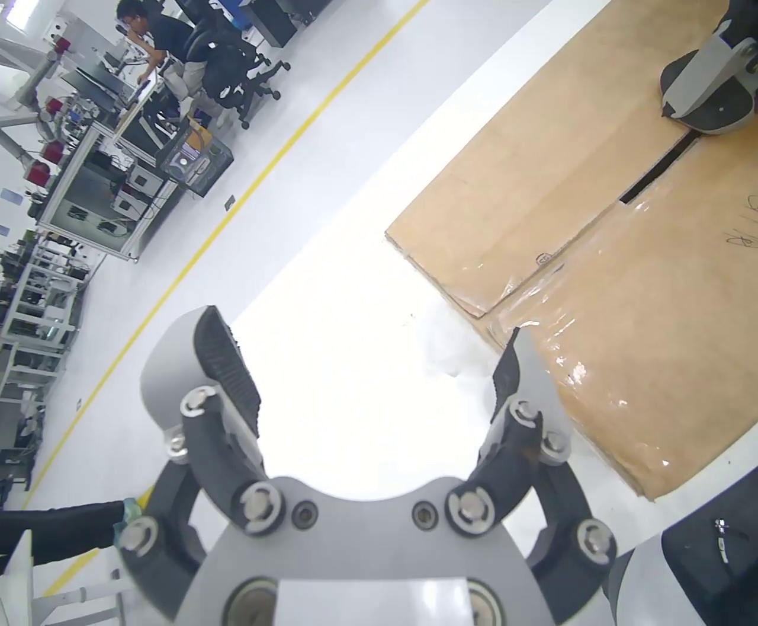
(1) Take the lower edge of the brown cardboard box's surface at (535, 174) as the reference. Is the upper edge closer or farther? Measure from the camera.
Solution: Farther
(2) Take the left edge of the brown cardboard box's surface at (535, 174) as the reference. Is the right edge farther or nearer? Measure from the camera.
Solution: Nearer
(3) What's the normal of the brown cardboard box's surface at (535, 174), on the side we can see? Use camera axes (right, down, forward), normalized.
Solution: x=-0.49, y=-0.31, z=-0.82
